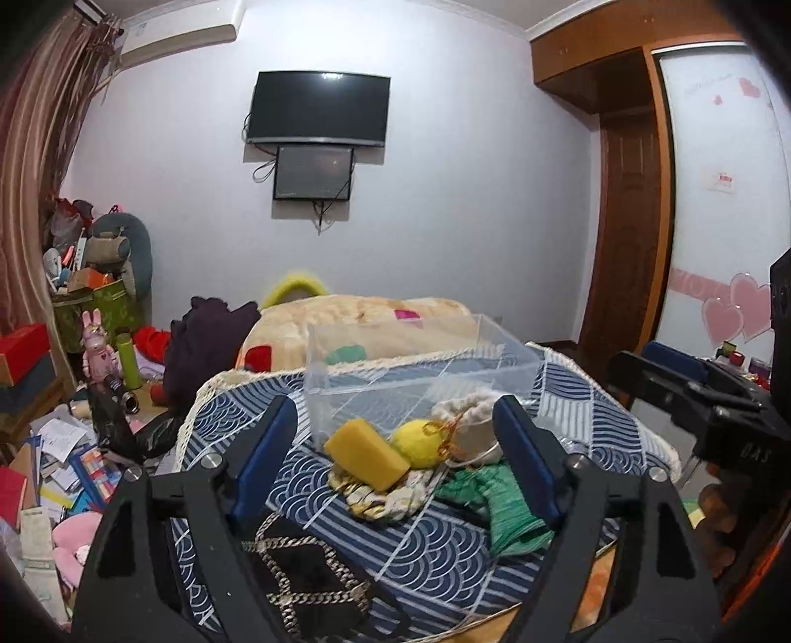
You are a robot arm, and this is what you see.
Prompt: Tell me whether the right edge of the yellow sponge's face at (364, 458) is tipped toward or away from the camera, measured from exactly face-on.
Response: Toward

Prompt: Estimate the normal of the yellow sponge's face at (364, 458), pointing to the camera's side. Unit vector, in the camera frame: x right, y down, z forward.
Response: [-0.28, -0.25, -0.93]

